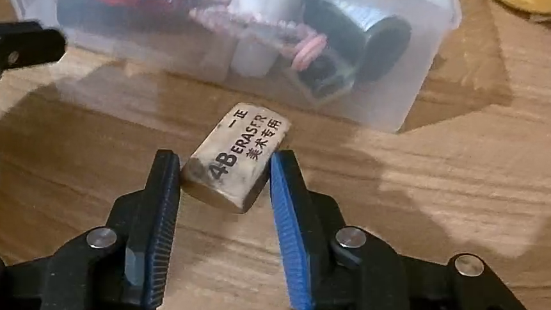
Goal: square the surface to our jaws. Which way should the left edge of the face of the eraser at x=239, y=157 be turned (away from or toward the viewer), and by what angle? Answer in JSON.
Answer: {"turn": "away", "degrees": 3}
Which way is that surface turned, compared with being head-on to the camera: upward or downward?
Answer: Up.
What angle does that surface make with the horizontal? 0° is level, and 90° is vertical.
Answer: 8 degrees.
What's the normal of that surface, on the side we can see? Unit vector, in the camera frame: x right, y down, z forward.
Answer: (0.15, -0.66, -0.74)
